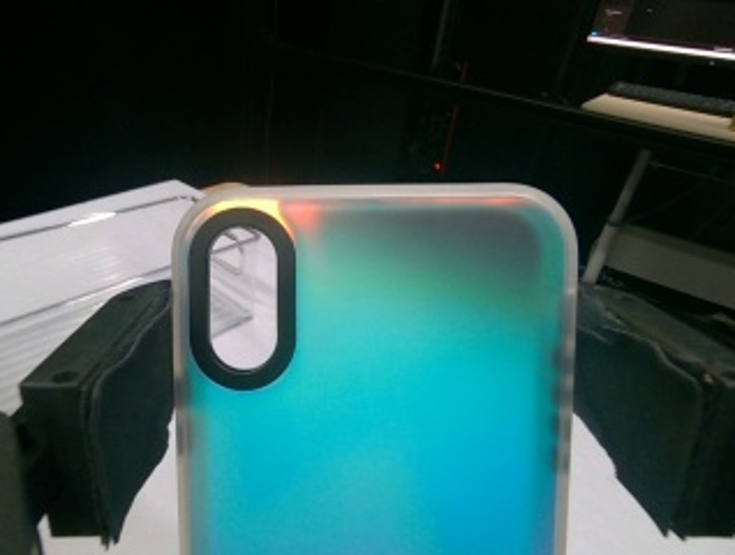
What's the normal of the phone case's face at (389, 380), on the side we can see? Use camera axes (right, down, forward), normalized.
(0.09, 0.07, -0.99)
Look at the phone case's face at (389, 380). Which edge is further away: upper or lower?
lower
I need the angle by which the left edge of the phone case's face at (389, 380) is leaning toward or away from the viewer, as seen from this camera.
8 degrees toward
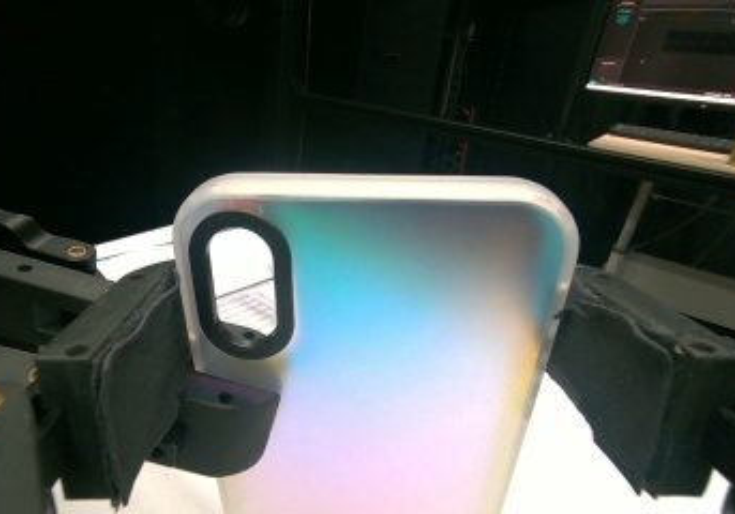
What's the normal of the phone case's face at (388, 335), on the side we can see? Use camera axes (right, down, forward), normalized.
(0.05, 0.41, -0.91)
